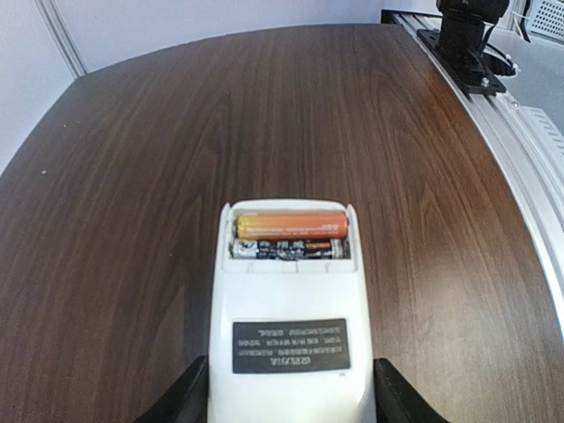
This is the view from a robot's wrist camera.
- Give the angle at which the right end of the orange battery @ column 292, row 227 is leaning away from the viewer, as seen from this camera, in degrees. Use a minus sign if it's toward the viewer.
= 0
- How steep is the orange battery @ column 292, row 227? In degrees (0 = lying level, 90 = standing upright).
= 6 degrees
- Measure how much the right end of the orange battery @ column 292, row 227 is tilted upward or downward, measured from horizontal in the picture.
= 1 degree up
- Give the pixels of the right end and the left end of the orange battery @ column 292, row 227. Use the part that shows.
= column 347, row 226 and column 237, row 227
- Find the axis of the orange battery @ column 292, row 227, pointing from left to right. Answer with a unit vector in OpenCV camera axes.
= (1.00, -0.01, -0.03)
